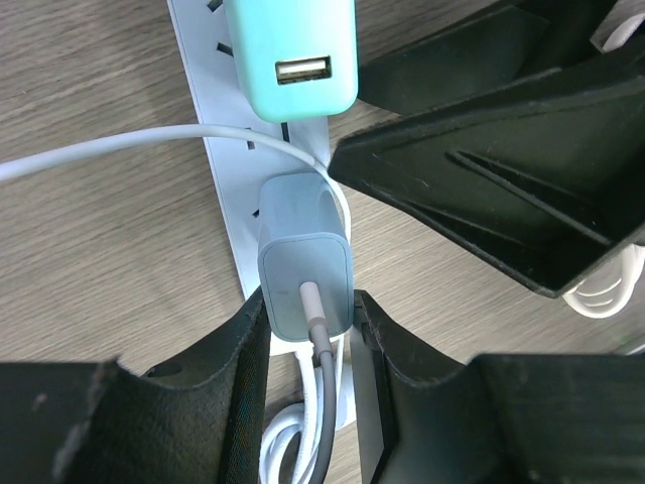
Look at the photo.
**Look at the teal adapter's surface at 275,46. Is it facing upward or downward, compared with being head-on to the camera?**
Down.

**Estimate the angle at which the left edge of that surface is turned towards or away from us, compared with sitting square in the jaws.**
12° towards.

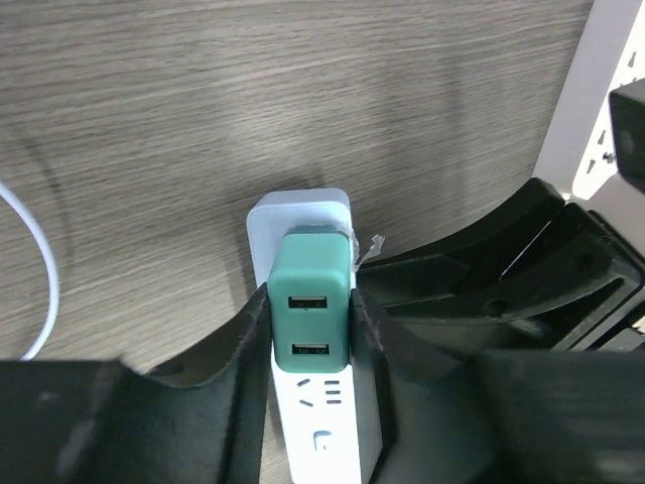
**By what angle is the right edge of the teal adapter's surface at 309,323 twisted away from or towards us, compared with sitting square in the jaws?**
4° towards.

